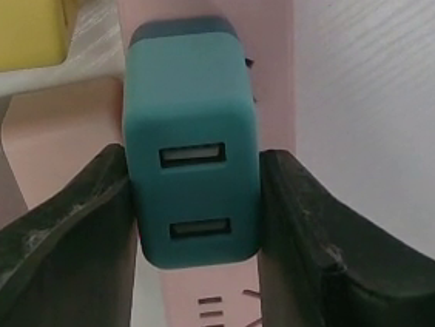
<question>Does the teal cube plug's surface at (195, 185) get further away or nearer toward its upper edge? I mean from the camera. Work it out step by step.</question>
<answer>Normal (right, down, forward): (0.09, 0.56, -0.83)
Result: nearer</answer>
